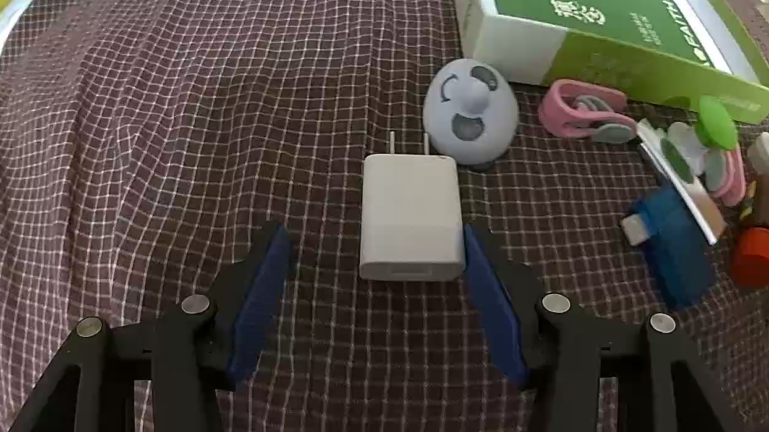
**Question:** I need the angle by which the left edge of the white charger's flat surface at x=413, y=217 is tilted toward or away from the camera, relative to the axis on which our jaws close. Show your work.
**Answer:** Normal (right, down, forward): (0.03, -0.41, -0.91)
Line between the fingertips: (1.00, 0.00, 0.05)
Result: 0°

